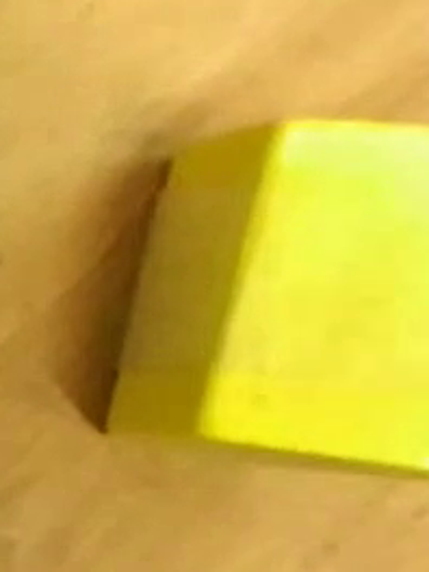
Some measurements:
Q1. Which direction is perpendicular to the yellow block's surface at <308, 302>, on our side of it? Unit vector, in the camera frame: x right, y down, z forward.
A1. [0.28, -0.13, -0.95]

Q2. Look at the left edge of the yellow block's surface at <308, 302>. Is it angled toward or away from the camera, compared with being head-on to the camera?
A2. Toward the camera

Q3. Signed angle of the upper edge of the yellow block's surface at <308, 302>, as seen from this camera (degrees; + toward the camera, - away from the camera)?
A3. -7

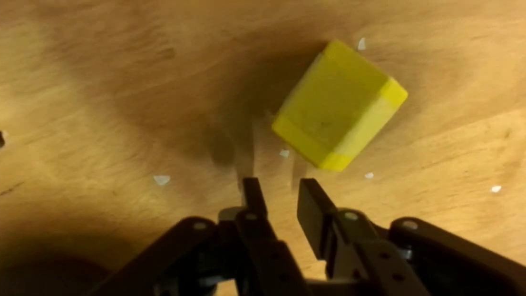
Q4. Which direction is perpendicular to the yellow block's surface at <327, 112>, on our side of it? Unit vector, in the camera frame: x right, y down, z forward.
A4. [-0.29, 0.06, -0.96]

